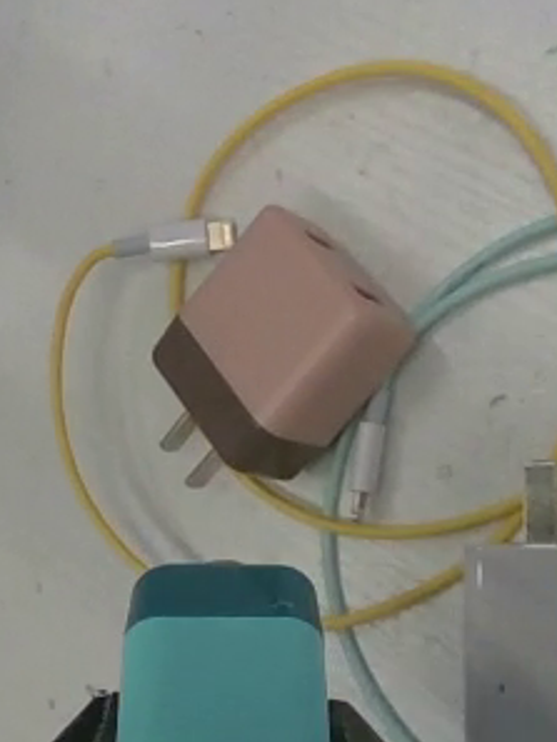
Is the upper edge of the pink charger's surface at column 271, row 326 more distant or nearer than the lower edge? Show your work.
Normal (right, down, forward): [-0.46, -0.22, -0.86]
Result: More distant
